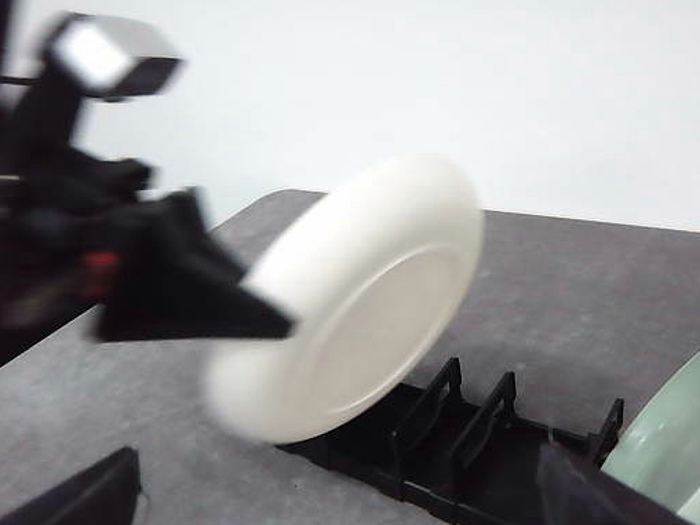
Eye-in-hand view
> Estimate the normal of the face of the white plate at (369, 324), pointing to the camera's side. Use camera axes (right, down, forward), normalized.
x=0.68, y=0.54, z=-0.50
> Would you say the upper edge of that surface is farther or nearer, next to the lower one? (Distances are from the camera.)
Nearer
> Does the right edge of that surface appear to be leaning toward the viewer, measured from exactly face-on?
No
